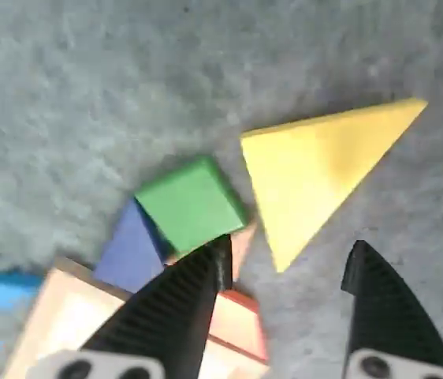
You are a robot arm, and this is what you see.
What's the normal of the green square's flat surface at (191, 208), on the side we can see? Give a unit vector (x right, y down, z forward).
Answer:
x=-0.06, y=0.40, z=-0.91
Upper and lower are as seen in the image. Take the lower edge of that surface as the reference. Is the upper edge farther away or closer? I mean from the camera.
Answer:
closer
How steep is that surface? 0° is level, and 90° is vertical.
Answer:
5°
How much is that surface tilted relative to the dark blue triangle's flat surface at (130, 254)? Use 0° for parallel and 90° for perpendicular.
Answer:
2°
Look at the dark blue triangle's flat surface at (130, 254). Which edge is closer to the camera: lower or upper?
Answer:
the upper edge
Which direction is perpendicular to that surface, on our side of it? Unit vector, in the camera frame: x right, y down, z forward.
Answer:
x=-0.04, y=0.44, z=-0.90
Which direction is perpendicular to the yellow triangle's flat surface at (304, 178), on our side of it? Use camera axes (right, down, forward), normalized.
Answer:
x=-0.35, y=0.39, z=-0.85
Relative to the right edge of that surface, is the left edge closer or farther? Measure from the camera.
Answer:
farther
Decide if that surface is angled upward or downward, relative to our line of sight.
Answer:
downward
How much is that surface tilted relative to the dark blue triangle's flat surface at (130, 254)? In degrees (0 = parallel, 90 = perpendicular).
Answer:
18°
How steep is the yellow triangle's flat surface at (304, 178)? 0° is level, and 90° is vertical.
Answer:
12°
